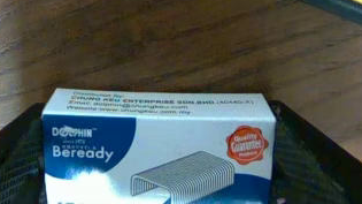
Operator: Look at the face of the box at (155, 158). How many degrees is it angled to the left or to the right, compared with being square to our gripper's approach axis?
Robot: 0 degrees
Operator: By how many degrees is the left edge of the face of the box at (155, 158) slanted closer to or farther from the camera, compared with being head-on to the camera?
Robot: 0 degrees
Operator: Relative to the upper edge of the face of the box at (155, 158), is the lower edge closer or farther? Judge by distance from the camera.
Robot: farther
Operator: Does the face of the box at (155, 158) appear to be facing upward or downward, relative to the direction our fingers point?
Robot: up
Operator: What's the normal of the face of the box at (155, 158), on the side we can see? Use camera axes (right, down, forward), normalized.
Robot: (0.07, 0.38, -0.92)
